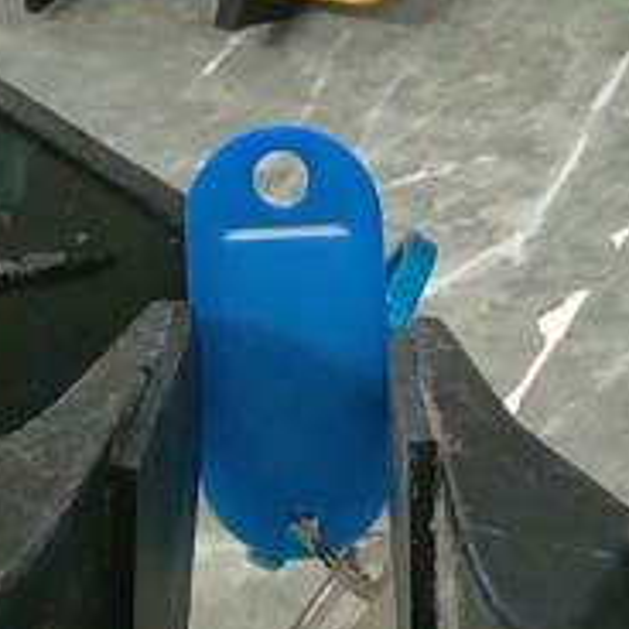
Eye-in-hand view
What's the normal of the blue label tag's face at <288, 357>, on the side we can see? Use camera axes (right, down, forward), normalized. [-0.09, 0.19, -0.98]
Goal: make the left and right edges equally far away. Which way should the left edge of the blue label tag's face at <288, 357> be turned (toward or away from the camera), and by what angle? turn it 6° toward the camera
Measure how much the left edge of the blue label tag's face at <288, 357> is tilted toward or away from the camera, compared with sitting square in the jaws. 3° away from the camera
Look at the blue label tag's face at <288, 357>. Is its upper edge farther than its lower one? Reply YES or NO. NO
